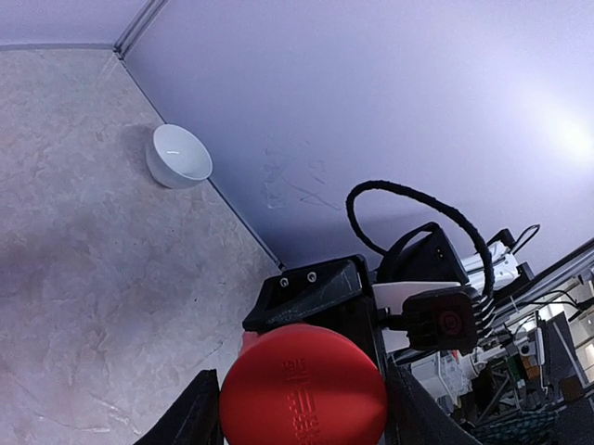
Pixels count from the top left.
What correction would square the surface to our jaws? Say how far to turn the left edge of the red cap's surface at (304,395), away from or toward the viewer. Turn it 2° away from the viewer.
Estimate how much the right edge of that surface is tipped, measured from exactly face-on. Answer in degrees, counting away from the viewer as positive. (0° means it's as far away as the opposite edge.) 2
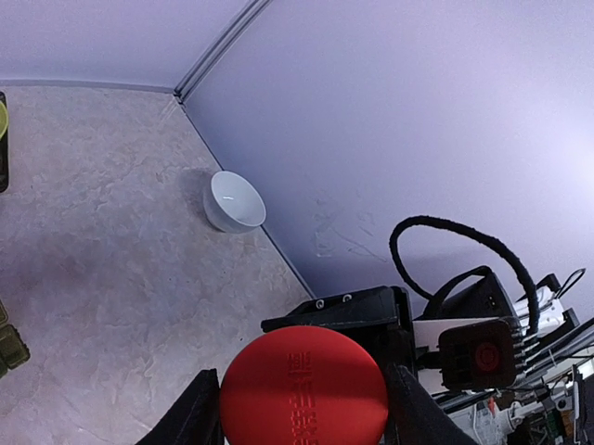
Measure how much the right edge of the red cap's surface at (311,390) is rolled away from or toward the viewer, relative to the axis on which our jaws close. 1° toward.
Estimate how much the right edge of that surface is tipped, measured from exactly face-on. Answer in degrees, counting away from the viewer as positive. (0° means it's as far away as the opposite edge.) 0
